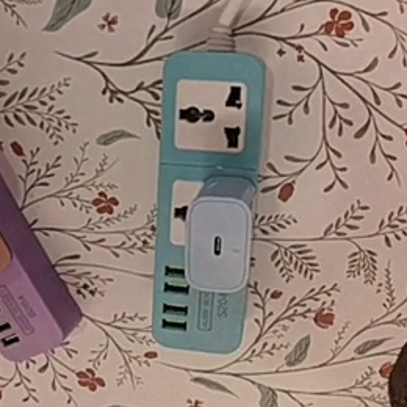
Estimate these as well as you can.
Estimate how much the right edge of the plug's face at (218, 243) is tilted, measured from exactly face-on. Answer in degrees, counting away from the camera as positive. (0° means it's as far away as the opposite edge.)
-6
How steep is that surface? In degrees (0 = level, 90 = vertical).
3°.
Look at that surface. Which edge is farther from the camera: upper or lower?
Lower.
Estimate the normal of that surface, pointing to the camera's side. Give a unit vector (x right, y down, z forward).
(-0.13, 0.29, -0.95)
